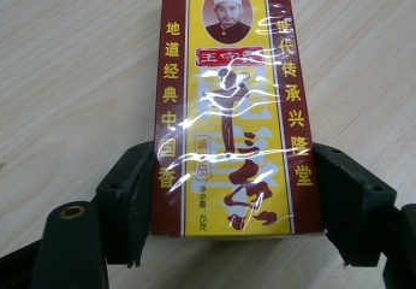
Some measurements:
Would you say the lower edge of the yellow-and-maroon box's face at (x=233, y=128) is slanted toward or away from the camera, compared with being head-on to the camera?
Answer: toward
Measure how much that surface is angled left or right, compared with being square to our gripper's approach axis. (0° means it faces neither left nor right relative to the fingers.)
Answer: 1 degree left
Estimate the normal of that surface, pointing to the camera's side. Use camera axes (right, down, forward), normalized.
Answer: (-0.03, -0.33, -0.94)
